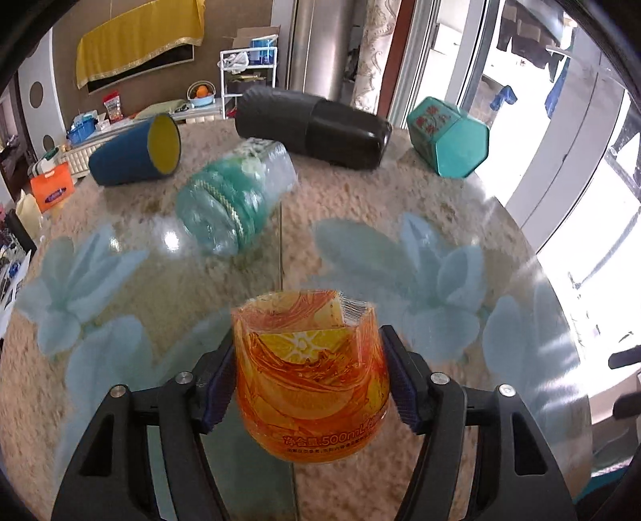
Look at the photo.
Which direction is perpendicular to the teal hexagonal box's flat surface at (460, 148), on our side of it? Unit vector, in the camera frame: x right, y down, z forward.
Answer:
x=0.18, y=0.78, z=-0.60
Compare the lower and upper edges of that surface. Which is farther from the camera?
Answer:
lower
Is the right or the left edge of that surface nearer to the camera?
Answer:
left
